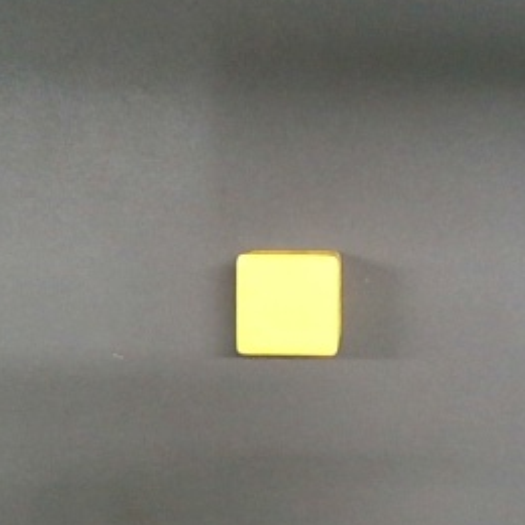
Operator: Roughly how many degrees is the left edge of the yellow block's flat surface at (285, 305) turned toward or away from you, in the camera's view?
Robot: 3° away from me
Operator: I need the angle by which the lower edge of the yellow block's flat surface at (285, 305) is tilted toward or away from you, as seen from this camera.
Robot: 6° away from me
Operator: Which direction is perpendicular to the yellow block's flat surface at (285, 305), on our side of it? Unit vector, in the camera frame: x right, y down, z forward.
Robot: x=-0.09, y=0.06, z=-0.99
